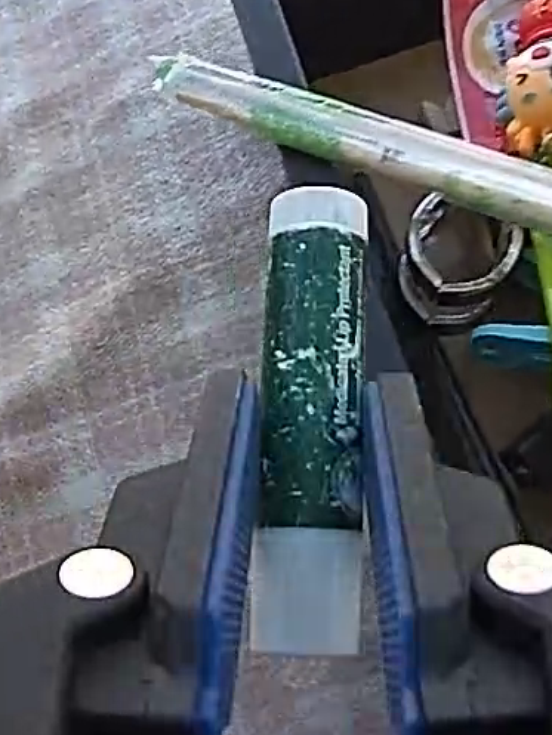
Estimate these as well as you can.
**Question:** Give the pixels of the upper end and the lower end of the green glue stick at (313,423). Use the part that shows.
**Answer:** (318,188) and (308,656)

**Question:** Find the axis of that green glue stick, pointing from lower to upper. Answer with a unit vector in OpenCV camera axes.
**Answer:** (0.03, -0.97, 0.24)

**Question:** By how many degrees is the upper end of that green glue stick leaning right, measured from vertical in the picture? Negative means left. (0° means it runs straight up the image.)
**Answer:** 1

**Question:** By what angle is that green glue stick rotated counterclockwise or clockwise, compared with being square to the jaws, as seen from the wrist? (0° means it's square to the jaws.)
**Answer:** 1 degree clockwise

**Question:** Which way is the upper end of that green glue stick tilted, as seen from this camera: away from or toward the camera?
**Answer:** Away

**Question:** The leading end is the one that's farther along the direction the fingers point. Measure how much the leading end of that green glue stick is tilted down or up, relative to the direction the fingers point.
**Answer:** 48 degrees up

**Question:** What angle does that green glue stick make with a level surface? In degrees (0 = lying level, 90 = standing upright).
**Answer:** 6 degrees

